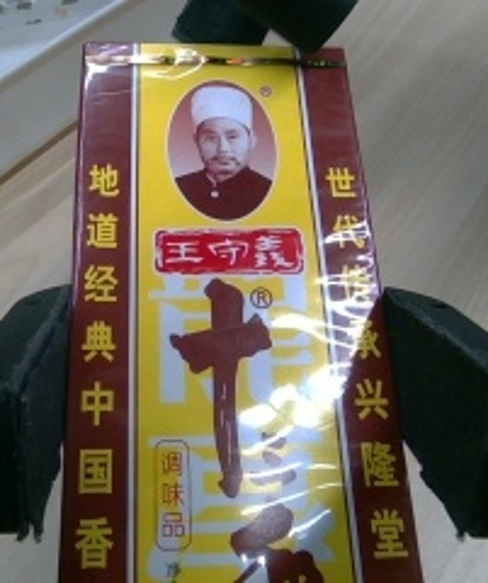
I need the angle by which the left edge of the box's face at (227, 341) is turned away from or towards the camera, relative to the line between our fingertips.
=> Towards the camera by 4°
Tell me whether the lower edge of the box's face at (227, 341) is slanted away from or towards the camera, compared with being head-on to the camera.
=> Towards the camera
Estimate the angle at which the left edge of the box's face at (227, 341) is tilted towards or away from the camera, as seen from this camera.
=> Towards the camera by 9°
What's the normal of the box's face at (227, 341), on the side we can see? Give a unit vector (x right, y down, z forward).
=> (0.17, -0.34, -0.92)
